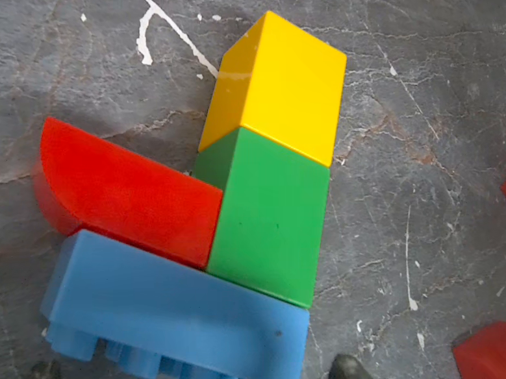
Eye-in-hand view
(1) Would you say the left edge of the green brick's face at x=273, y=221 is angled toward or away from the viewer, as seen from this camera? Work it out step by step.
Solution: Normal (right, down, forward): (0.50, -0.17, -0.85)
Result: Toward the viewer
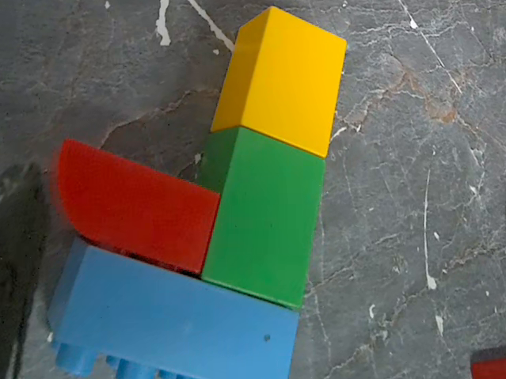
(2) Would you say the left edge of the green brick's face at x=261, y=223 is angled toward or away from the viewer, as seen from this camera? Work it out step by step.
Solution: Normal (right, down, forward): (0.38, 0.01, -0.93)
Result: Toward the viewer
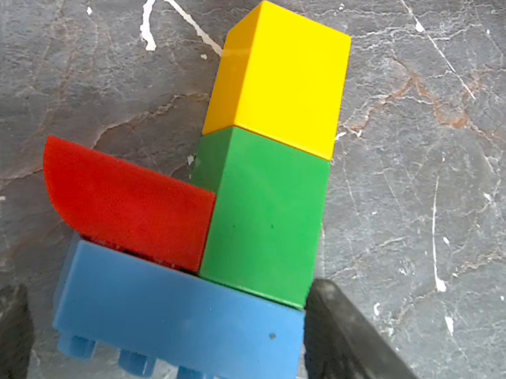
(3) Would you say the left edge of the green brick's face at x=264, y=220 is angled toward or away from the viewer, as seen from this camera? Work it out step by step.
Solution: Normal (right, down, forward): (0.40, 0.00, -0.92)
Result: Toward the viewer
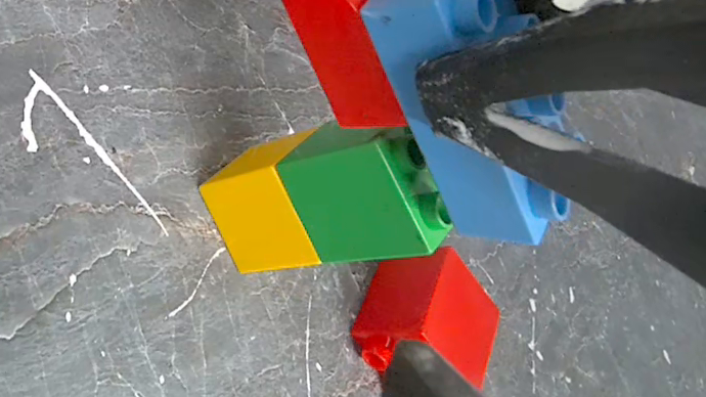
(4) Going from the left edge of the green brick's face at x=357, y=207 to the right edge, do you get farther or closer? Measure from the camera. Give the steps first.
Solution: Normal (right, down, forward): (-0.51, 0.50, -0.70)
Result: Closer
